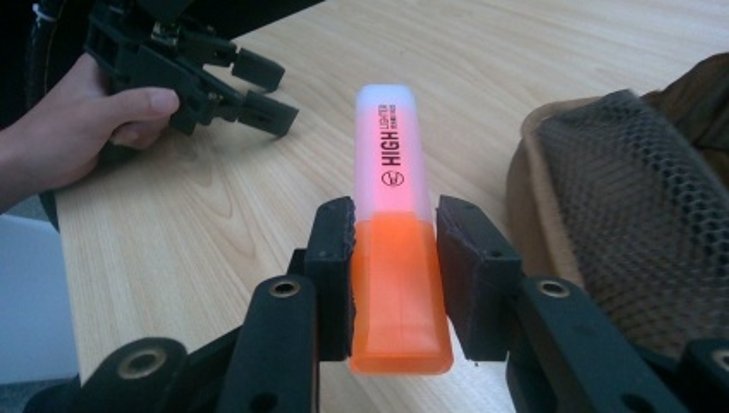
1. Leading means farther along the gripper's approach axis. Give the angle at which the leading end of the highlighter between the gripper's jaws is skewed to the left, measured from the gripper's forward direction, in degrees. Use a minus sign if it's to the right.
-2
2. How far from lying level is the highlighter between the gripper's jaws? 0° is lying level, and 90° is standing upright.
3 degrees.
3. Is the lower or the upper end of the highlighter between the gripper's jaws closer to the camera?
The lower end.
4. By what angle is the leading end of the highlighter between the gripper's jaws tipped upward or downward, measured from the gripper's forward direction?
34 degrees upward.
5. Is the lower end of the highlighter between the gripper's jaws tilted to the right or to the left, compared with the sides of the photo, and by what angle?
1 degree to the right.
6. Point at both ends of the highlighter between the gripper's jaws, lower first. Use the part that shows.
x=396, y=375 and x=391, y=83
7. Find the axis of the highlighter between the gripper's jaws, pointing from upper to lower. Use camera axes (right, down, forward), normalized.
(-0.04, 0.79, -0.62)
